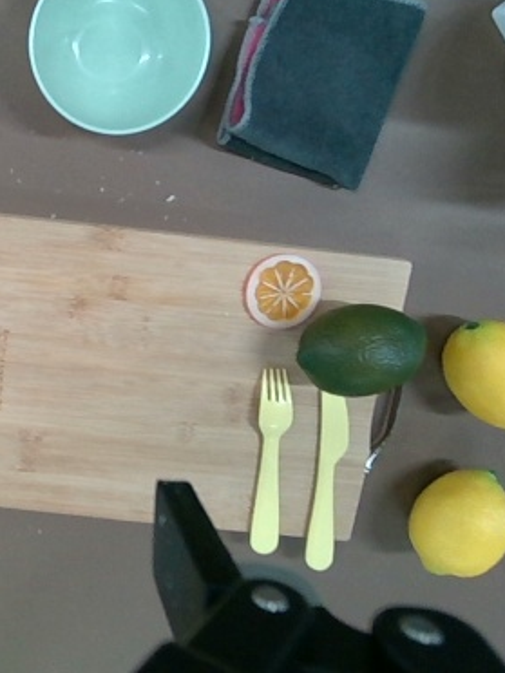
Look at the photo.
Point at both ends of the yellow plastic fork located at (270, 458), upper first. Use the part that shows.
(278, 368) and (262, 553)

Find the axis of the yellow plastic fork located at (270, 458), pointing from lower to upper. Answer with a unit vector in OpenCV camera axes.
(0.09, -0.93, -0.35)

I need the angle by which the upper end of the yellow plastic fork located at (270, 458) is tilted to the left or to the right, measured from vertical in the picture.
5° right

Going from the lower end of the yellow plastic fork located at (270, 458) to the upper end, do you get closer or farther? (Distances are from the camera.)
closer

